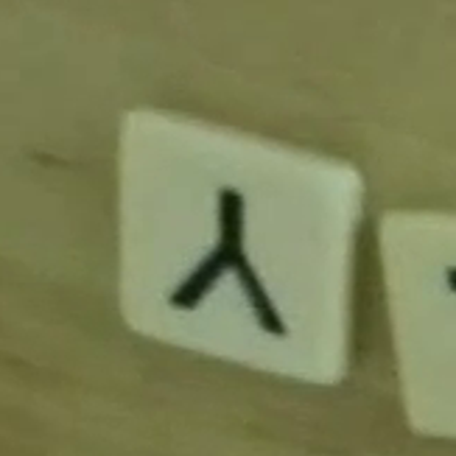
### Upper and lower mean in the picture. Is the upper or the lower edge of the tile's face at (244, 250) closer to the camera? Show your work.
Normal (right, down, forward): (-0.45, 0.21, -0.87)
Result: the upper edge

